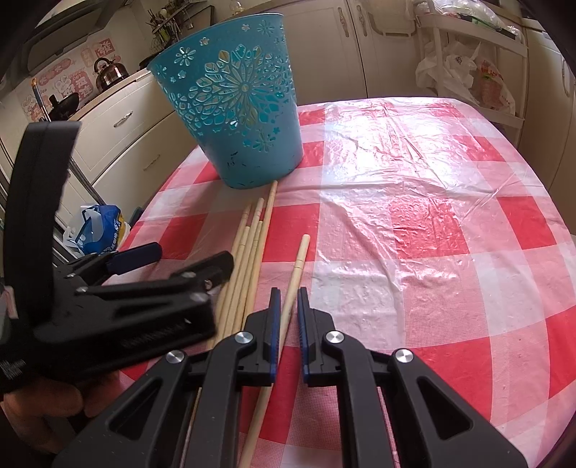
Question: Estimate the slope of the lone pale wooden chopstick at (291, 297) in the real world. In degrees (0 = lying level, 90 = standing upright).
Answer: 2 deg.

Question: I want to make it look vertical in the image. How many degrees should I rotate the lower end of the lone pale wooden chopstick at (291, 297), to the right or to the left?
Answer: Turn it 13 deg right.

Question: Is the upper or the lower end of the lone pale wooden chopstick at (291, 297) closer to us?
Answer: Lower.

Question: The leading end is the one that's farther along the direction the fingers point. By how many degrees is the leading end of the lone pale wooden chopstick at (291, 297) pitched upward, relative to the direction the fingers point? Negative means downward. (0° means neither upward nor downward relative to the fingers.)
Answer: 38

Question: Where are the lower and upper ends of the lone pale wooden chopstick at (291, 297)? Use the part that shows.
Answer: (276, 359) and (305, 233)

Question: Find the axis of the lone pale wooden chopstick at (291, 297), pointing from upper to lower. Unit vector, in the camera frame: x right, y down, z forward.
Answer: (-0.22, 0.76, -0.62)

